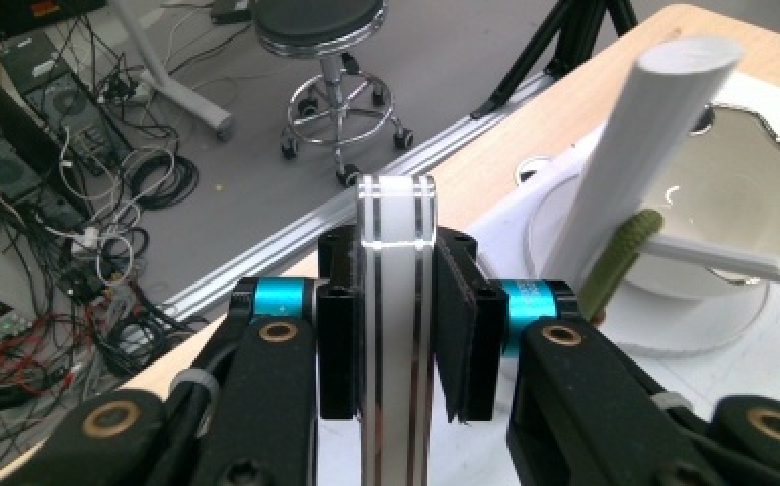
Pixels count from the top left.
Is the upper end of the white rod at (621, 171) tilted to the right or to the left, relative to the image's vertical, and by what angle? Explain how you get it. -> Ends: upper (703, 33); lower (556, 284)
Result: 30 degrees to the right.
